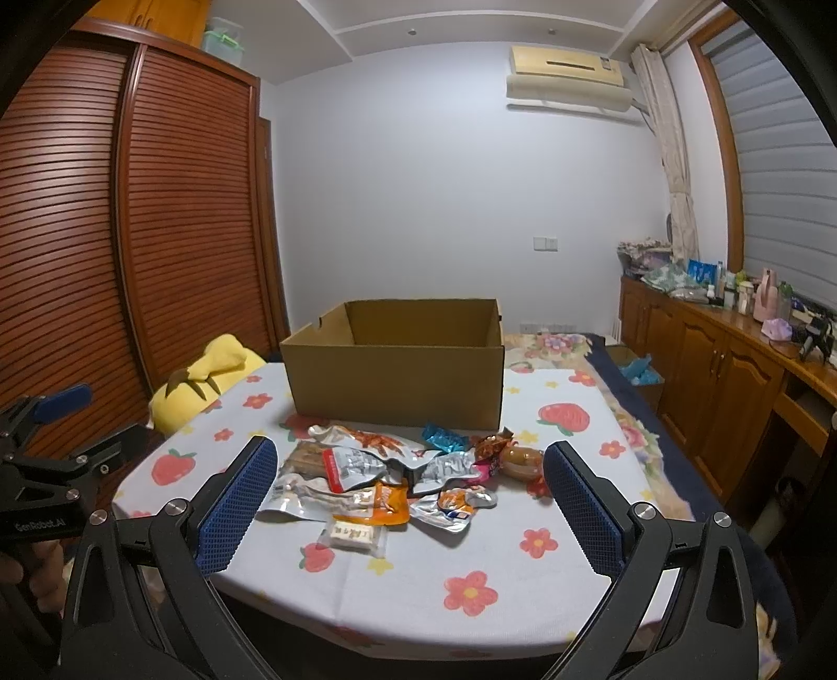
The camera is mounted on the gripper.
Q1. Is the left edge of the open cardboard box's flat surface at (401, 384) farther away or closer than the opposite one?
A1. farther away

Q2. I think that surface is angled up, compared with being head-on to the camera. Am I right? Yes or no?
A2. no

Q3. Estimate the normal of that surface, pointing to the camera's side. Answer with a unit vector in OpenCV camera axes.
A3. x=-0.19, y=0.40, z=-0.90

